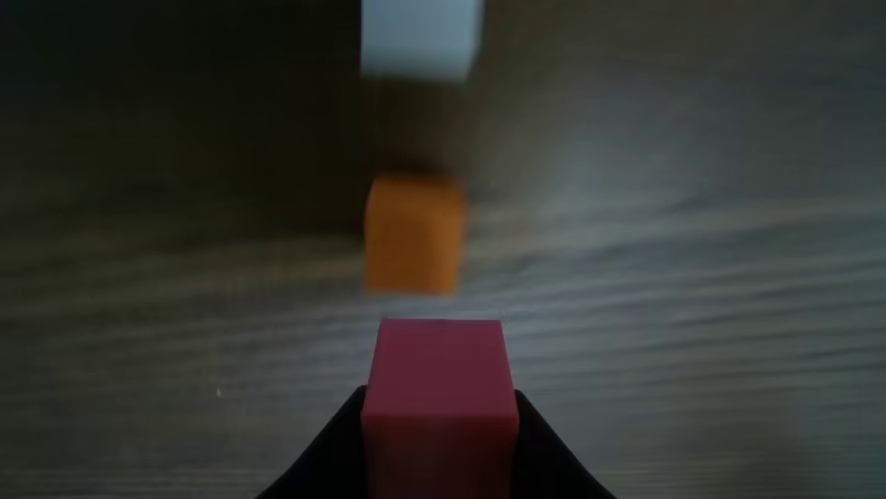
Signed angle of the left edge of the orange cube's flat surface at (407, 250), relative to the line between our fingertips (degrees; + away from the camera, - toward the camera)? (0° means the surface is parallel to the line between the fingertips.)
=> -4
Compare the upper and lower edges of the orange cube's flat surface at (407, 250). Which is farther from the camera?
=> The lower edge
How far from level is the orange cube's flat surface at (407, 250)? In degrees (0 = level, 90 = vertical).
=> 7°
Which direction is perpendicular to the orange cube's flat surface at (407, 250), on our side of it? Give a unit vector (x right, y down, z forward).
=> x=0.02, y=0.28, z=-0.96
